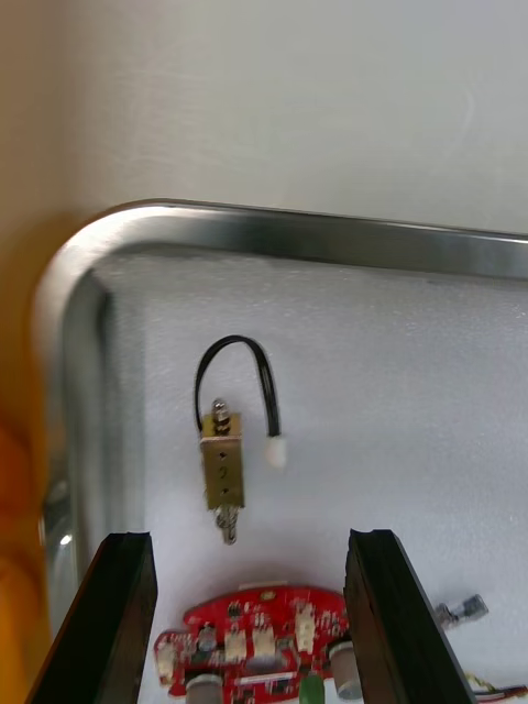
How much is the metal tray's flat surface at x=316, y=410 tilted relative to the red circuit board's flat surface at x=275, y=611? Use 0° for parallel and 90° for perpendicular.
11°
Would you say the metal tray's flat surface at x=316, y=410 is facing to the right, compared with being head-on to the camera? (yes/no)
yes
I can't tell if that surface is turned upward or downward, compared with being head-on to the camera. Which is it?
downward
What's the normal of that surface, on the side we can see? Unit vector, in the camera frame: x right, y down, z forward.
x=0.08, y=0.33, z=-0.94
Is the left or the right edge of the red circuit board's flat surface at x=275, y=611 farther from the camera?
the right edge
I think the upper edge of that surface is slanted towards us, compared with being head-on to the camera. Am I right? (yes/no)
yes
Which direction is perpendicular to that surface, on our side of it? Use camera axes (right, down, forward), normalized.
x=0.14, y=0.49, z=-0.86
